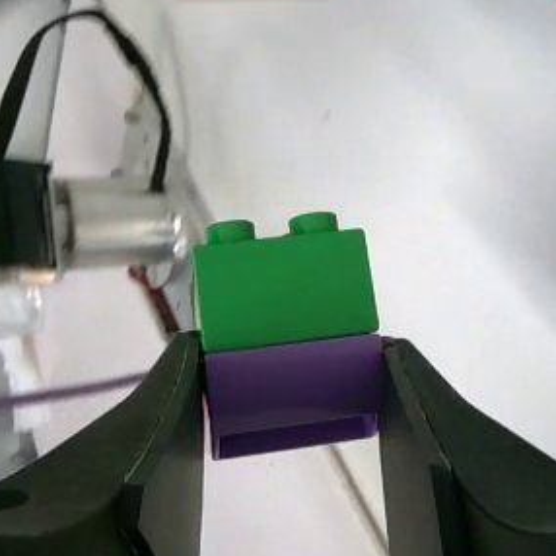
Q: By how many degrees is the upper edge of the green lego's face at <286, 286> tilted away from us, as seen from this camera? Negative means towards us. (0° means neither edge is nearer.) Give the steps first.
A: Normal (right, down, forward): [0.07, -0.16, -0.98]
Result: 9
